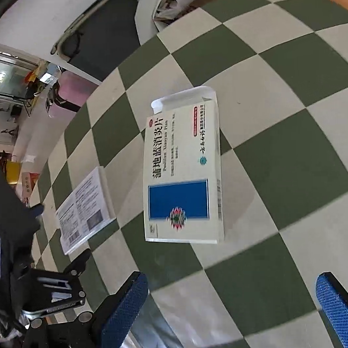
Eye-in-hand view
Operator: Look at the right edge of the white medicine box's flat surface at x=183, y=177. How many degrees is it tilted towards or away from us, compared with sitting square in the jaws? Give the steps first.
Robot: Normal (right, down, forward): x=-0.49, y=-0.14, z=-0.86
Line between the fingertips: x=0.96, y=-0.03, z=-0.27
Result: 14 degrees towards
